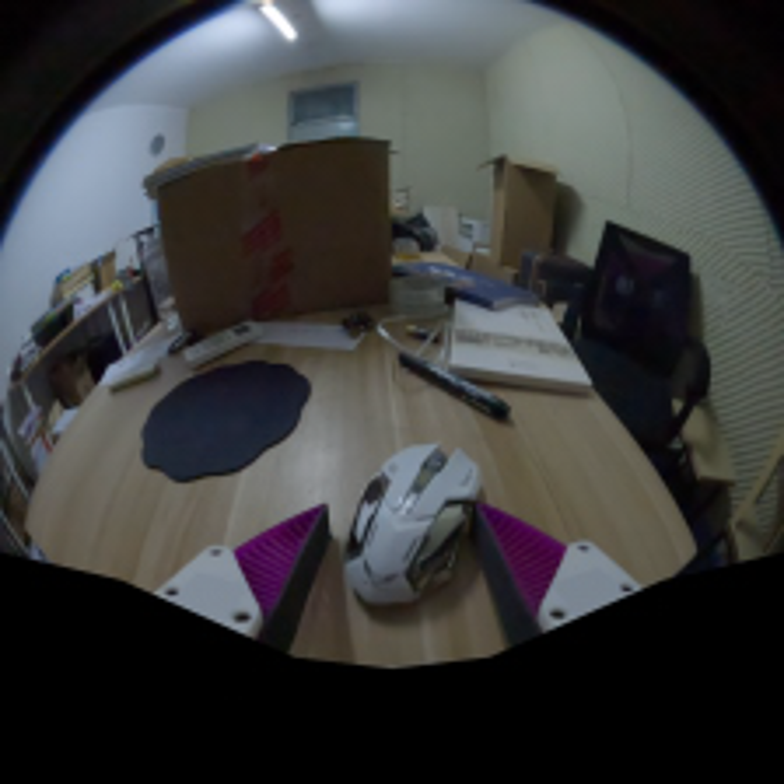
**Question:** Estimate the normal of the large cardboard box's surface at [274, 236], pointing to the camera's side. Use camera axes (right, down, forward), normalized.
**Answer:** [0.21, 0.57, -0.80]

